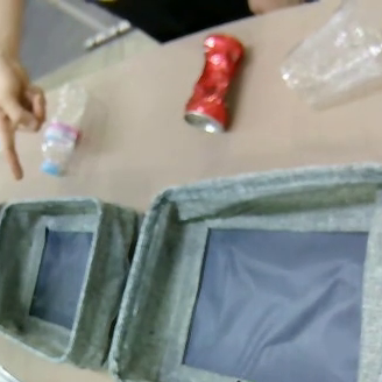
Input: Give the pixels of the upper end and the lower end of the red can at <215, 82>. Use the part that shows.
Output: <227, 35> and <202, 129>
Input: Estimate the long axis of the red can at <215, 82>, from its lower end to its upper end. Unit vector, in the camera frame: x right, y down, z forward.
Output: (0.28, -0.94, 0.17)
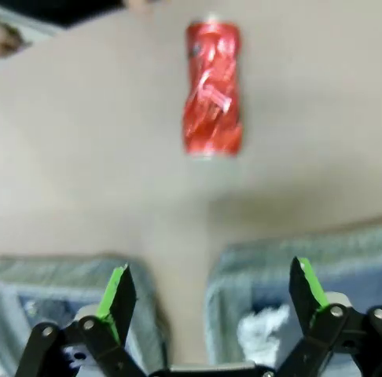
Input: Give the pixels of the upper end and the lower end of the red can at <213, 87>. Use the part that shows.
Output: <214, 20> and <211, 155>
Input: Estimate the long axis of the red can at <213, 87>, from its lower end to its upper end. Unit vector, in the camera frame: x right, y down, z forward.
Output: (0.01, -0.98, -0.21)
